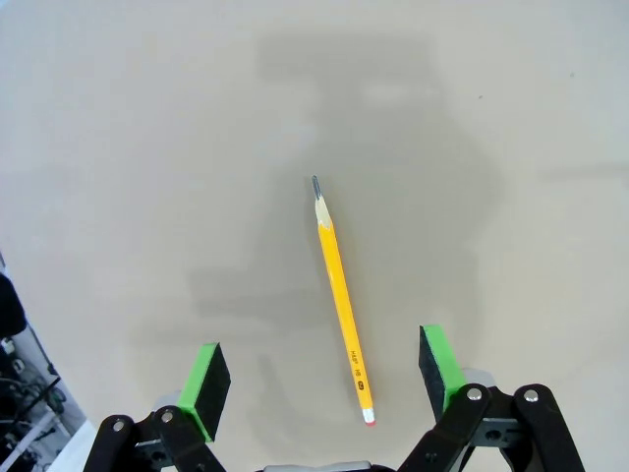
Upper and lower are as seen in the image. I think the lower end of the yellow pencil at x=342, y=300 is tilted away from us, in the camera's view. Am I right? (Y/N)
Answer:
Y
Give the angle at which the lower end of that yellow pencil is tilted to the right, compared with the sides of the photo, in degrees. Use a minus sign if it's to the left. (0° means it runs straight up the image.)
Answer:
13
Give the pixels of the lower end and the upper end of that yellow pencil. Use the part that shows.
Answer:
x=371, y=425 and x=312, y=176
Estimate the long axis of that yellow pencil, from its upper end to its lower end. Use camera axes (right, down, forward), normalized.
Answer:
[0.23, 0.93, 0.27]
